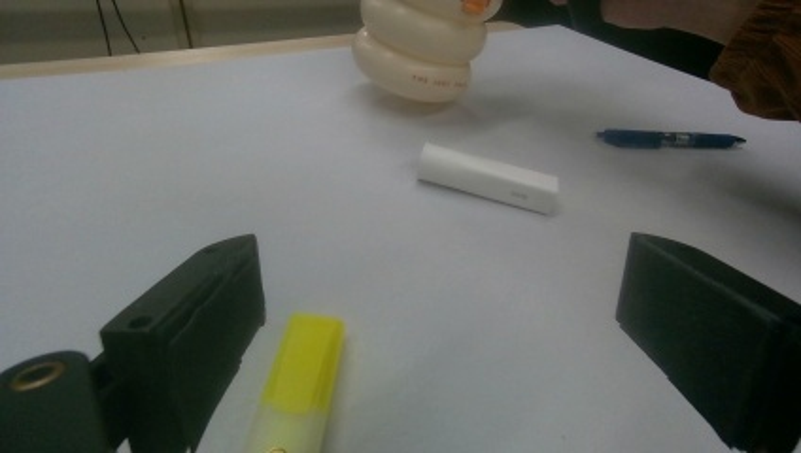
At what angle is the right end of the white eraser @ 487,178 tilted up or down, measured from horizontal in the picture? Down by 15°.
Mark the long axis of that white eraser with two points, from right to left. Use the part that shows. 558,197 and 420,159
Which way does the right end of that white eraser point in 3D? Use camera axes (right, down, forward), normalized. x=0.95, y=0.28, z=-0.11
